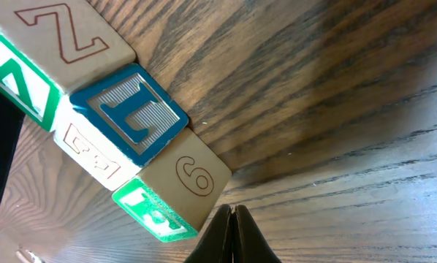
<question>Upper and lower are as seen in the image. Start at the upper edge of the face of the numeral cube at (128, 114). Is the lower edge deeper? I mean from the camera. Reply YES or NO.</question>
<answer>NO</answer>
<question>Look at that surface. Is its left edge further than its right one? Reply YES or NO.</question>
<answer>NO</answer>
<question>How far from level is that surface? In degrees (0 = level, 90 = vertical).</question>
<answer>86°</answer>
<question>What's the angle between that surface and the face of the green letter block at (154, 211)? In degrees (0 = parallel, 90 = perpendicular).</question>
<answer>83°</answer>
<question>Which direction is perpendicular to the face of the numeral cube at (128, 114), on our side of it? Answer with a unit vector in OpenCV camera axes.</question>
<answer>x=0.61, y=-0.33, z=-0.72</answer>
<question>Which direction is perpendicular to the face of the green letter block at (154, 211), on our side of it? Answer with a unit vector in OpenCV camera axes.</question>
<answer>x=-0.39, y=0.54, z=-0.74</answer>
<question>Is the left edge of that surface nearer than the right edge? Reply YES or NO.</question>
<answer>NO</answer>
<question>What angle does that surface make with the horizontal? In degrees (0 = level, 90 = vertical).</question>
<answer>3°</answer>
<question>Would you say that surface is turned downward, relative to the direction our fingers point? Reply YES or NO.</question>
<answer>YES</answer>
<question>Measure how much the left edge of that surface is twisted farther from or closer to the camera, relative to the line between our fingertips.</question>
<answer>farther by 20°</answer>
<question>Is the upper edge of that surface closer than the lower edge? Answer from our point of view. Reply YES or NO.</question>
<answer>YES</answer>
